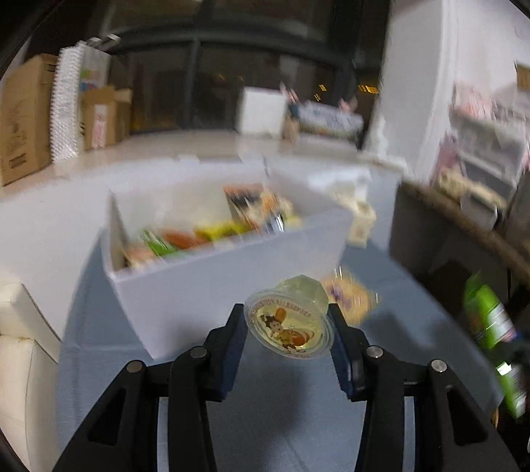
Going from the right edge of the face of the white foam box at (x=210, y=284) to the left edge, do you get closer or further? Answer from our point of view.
closer
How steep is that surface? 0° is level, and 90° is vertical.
89 degrees
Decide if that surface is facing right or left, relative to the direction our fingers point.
right
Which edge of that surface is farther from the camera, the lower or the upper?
lower
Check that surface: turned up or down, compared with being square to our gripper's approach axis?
down
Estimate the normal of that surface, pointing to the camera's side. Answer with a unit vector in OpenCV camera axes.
(0.55, 0.49, -0.67)
